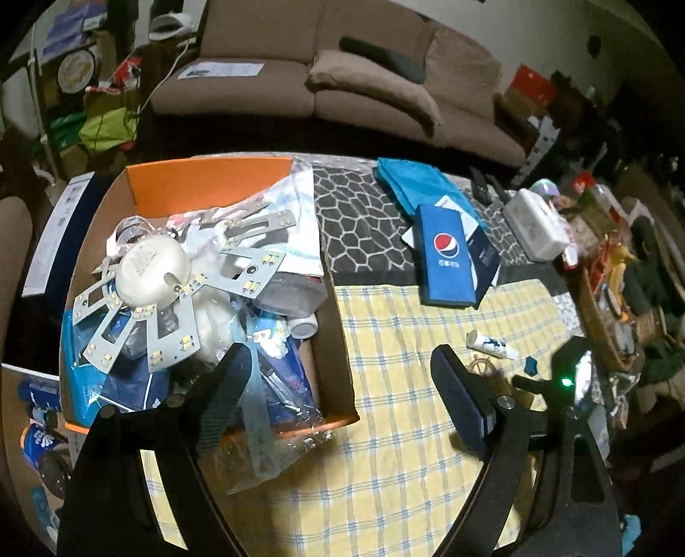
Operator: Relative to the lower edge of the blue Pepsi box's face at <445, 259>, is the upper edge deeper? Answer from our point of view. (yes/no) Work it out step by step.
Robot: Normal (right, down, forward): [0.13, -0.39, -0.91]
Result: Yes
